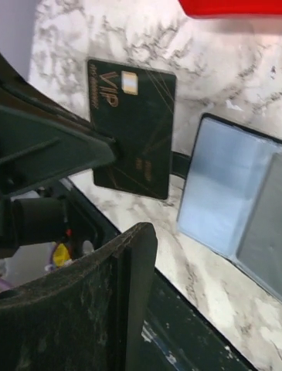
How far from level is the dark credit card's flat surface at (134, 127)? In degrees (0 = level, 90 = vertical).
41 deg

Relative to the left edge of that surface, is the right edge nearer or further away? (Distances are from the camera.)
nearer

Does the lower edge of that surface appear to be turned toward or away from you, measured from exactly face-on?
away from me

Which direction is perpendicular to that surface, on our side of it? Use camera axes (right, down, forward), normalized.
(-0.36, 0.46, -0.81)

